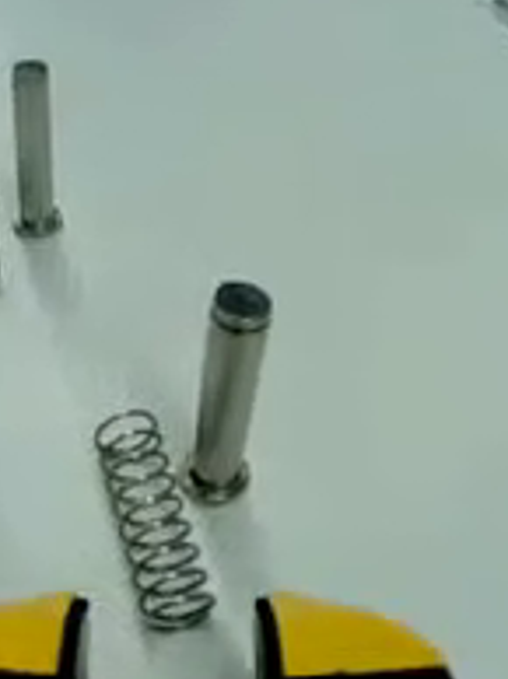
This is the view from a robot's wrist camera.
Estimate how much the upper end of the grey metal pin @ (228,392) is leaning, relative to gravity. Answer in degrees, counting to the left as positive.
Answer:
0
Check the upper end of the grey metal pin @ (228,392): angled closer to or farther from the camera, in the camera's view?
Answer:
closer
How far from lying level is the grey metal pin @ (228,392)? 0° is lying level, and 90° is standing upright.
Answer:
90 degrees
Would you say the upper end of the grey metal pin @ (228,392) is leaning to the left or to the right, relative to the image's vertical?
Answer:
right
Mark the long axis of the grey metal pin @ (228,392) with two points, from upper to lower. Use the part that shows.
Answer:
(246,281) and (210,503)
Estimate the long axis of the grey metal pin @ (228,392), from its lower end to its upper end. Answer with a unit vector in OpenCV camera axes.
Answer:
x=0.12, y=-0.70, z=-0.70
